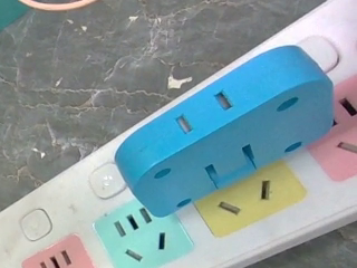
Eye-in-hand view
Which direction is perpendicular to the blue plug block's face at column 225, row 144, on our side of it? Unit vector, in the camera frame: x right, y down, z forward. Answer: [0.47, 0.75, -0.47]
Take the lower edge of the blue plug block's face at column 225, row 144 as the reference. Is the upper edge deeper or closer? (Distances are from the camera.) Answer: Closer
